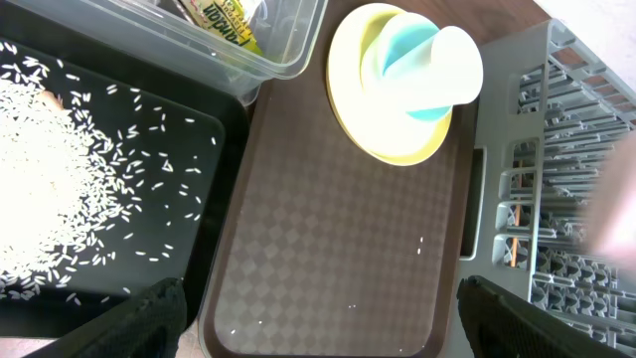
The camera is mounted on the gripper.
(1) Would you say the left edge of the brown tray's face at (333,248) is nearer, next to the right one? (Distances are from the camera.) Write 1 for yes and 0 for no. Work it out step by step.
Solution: Normal (right, down, forward): (0.48, -0.05, -0.87)
Result: 1
